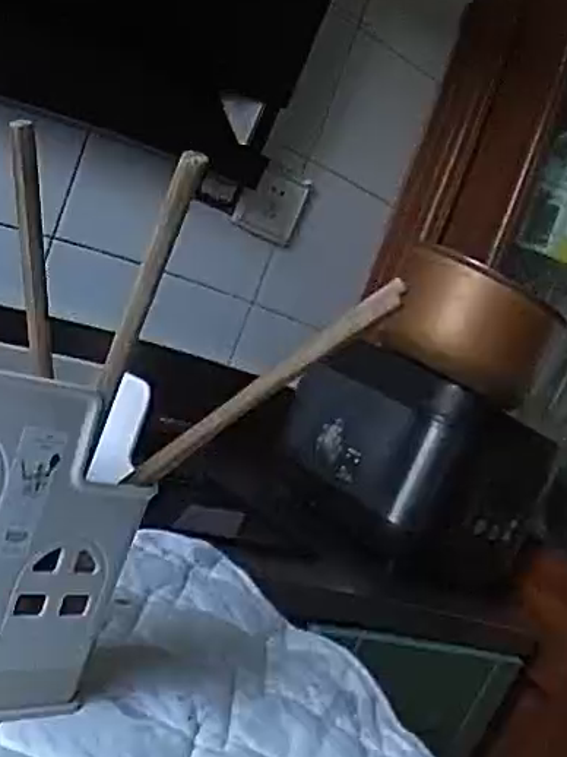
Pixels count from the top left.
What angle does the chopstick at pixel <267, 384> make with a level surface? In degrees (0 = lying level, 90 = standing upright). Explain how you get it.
Ends: left <130, 489>; right <407, 287>
Axis, right to left (right, down, forward): x=-0.78, y=0.60, z=0.16
Up: x=0.37, y=-0.93, z=-0.05
Result: 59 degrees

